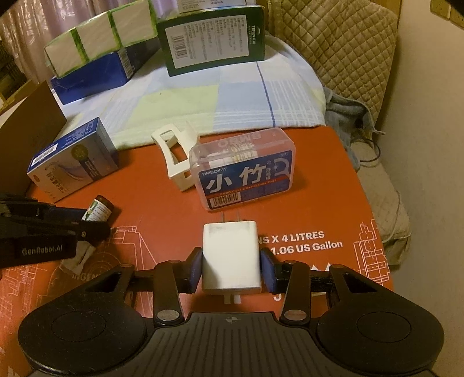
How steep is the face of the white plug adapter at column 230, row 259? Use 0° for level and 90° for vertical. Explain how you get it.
Normal (right, down, forward): [-0.07, -0.59, -0.81]
Up: [-0.09, -0.58, -0.81]
Result: 1 deg

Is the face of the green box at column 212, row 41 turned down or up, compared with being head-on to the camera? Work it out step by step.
Normal (right, down, forward): [0.18, 0.79, -0.59]
Result: down

